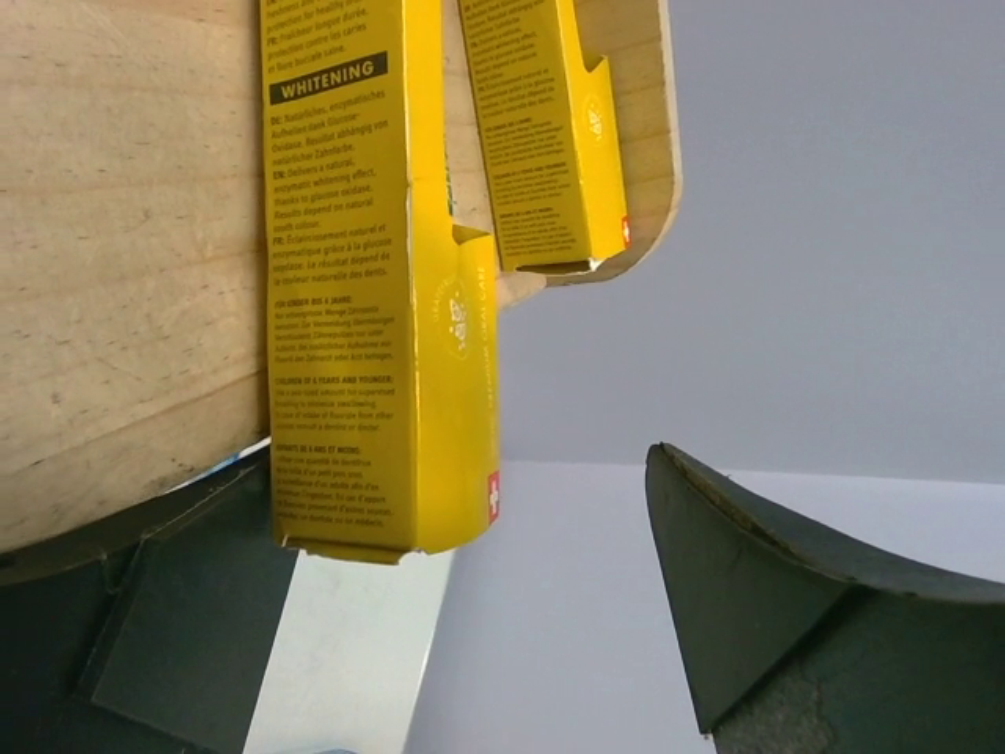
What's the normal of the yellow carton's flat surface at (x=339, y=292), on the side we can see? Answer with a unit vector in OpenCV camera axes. (-0.39, 0.01, -0.92)
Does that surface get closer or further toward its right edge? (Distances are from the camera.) Closer
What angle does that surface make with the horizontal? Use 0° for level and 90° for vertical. 83 deg
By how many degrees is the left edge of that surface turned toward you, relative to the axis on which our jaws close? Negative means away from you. -22
